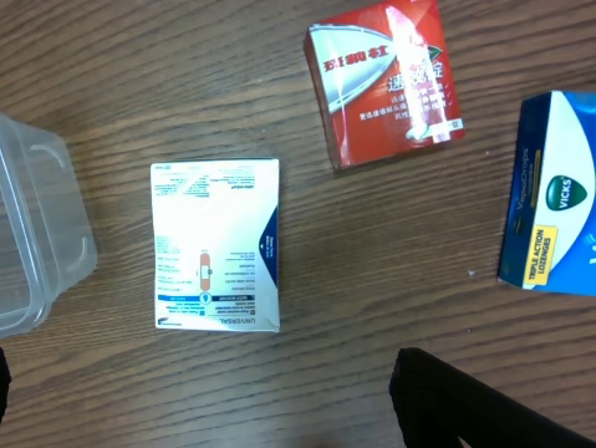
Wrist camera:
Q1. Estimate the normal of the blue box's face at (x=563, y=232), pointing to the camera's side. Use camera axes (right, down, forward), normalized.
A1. [0.05, 0.10, -0.99]

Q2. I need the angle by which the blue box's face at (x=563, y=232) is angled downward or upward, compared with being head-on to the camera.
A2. 8 deg down

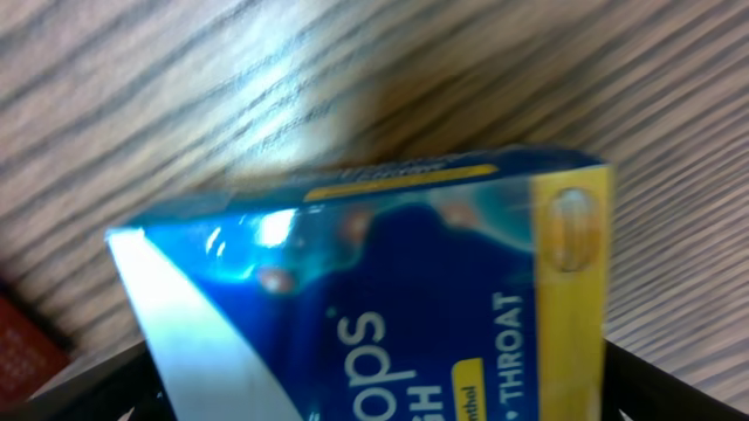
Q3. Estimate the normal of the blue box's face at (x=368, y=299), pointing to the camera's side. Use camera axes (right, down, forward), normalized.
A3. [-0.02, 0.25, -0.97]

